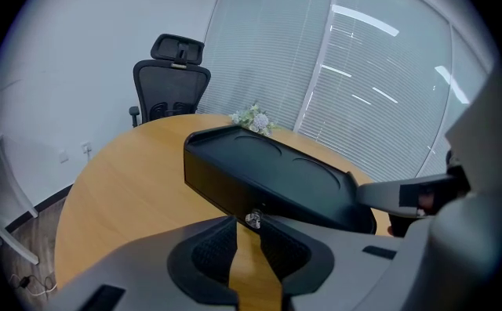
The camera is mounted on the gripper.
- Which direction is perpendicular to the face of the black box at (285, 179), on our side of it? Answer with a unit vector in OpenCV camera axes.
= (0.23, -0.84, -0.48)
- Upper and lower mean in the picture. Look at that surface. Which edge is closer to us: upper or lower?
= Lower
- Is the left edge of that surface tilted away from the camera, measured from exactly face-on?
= No
